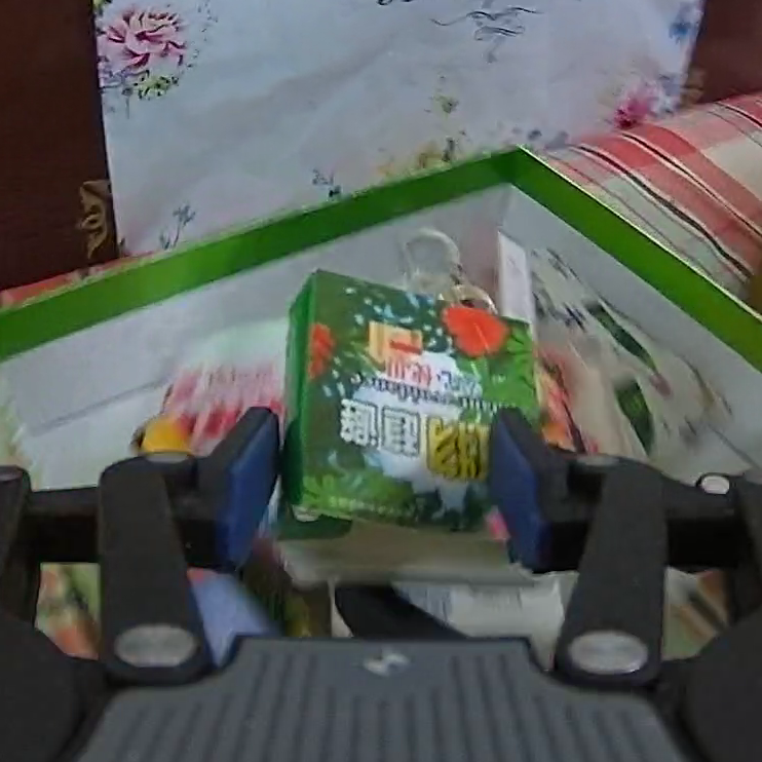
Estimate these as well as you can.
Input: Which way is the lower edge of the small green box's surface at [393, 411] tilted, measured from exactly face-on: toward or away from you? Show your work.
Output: Normal (right, down, forward): [0.37, -0.47, -0.80]
Result: Toward me.
